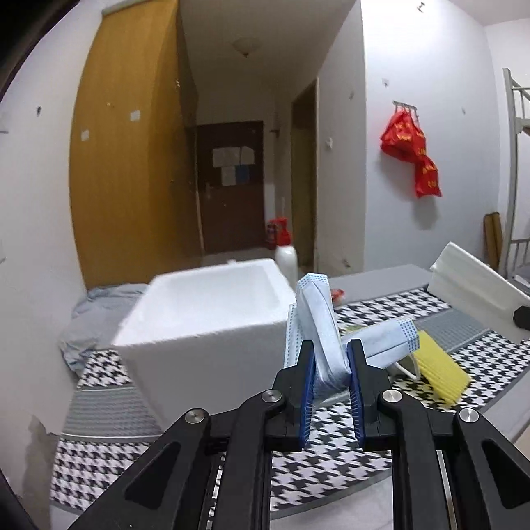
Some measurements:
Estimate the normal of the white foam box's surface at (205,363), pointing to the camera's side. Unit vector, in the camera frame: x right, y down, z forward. [0.13, 0.27, -0.95]
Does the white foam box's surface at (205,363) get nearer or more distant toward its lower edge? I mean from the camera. more distant
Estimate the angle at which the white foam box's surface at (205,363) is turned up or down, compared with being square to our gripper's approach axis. 6° down
